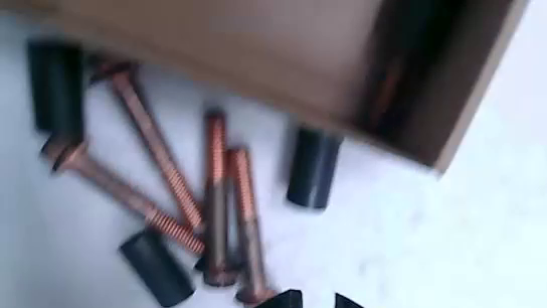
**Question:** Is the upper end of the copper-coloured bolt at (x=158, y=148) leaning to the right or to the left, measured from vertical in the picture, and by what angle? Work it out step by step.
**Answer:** Ends: upper (x=108, y=56); lower (x=201, y=229)
Result: 28° left.

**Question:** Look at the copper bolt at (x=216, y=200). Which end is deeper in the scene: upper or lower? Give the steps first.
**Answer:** Ends: lower (x=215, y=286); upper (x=216, y=112)
Axis, upper to lower (right, down, forward): x=-0.05, y=0.99, z=0.11
Result: Lower.

